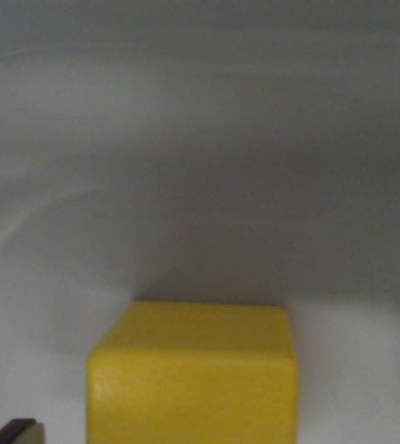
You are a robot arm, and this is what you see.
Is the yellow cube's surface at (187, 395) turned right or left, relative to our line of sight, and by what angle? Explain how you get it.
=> Normal (right, down, forward): x=-0.08, y=0.02, z=-1.00
Result: Left by 6 deg.
